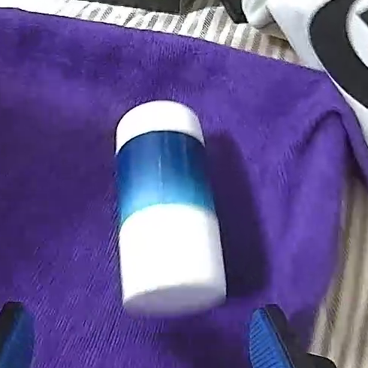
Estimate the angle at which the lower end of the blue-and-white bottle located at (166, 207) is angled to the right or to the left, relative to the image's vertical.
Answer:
5 degrees to the right.
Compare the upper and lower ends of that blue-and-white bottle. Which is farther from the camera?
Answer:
The upper end.
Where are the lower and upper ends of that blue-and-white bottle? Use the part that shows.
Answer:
(174, 315) and (156, 100)
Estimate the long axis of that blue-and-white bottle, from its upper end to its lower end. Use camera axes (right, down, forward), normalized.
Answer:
[0.09, 0.86, -0.50]
